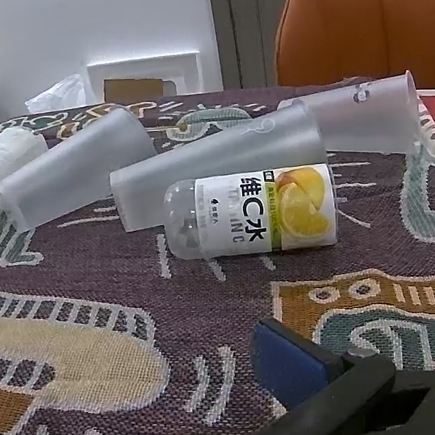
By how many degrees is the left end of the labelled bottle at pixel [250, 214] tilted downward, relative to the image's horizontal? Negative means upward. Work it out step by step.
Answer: Ends: left [164, 225]; right [336, 202]
Result: 8
